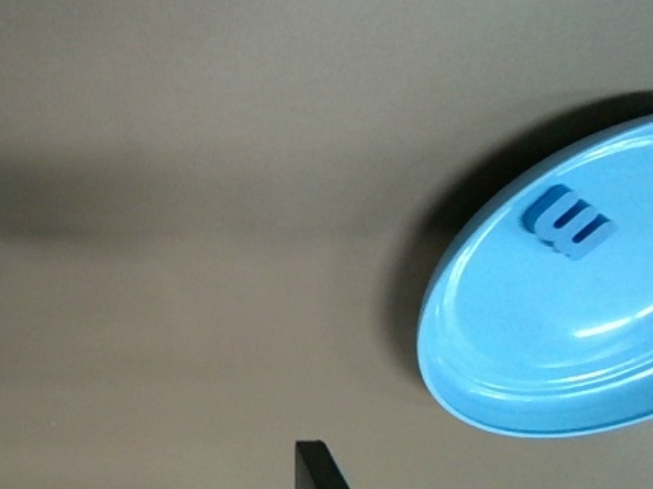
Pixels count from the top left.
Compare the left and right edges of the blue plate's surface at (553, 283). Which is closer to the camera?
the left edge
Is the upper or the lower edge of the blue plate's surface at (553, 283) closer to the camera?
the upper edge
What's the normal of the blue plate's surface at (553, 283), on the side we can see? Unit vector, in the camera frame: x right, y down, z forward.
[0.29, 0.56, -0.78]
